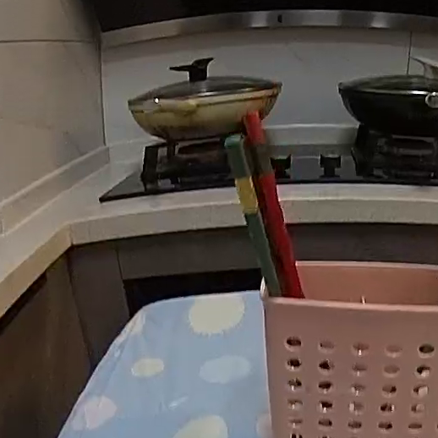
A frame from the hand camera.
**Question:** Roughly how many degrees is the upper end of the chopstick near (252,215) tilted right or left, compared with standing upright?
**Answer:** 12° left

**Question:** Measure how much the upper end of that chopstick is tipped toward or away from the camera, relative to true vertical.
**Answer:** 18° toward

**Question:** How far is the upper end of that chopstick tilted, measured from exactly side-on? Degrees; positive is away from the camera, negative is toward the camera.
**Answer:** -34

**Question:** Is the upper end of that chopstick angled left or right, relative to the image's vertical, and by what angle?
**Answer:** 15° left

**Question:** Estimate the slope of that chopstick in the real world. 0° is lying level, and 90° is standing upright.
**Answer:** 69°

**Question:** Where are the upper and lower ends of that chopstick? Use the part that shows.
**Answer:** (231,134) and (275,297)

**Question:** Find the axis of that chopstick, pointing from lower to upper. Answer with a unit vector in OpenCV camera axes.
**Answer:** x=-0.28, y=-0.80, z=-0.53

